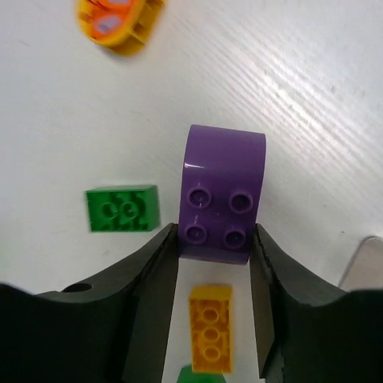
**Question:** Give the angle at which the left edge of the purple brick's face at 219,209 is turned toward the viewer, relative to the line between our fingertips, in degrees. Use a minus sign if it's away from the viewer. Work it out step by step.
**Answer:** Normal (right, down, forward): x=-0.13, y=0.30, z=-0.95
Line between the fingertips: x=0.99, y=0.01, z=-0.12
Result: -1

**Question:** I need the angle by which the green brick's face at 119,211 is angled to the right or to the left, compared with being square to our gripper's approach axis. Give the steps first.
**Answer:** Normal (right, down, forward): x=-0.17, y=0.19, z=-0.97
Fingers: x=0.08, y=-0.77, z=0.64
Result: Left by 4°.

